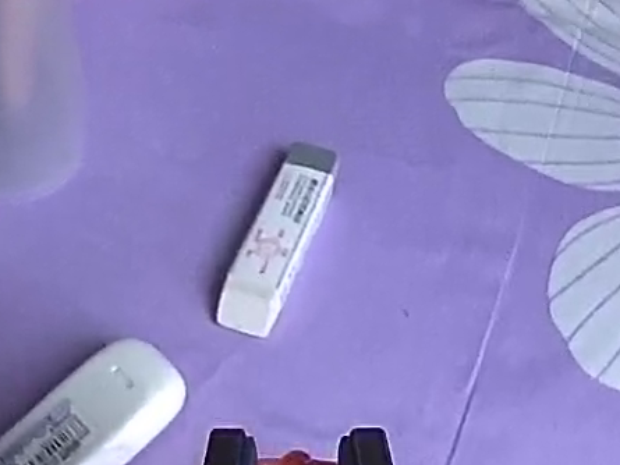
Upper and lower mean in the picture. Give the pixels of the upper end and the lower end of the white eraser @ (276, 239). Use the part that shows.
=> (318, 146) and (234, 332)
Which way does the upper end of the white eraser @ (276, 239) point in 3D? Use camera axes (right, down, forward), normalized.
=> [0.33, -0.77, 0.54]
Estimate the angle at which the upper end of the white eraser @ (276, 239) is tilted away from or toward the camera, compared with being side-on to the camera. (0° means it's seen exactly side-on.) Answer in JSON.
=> {"direction": "away", "degrees": 32}
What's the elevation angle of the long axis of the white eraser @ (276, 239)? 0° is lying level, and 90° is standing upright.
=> 2 degrees
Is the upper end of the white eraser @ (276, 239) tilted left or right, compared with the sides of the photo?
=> right
